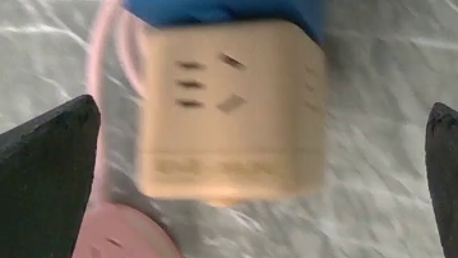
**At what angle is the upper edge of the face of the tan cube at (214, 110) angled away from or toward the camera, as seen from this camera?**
away by 3 degrees

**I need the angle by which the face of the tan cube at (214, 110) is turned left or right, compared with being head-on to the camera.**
left by 19 degrees

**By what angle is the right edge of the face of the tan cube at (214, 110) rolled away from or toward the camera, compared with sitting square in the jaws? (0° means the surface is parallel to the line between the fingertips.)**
toward by 11 degrees

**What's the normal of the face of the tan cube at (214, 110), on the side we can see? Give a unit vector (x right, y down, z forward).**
(-0.29, -0.02, -0.96)

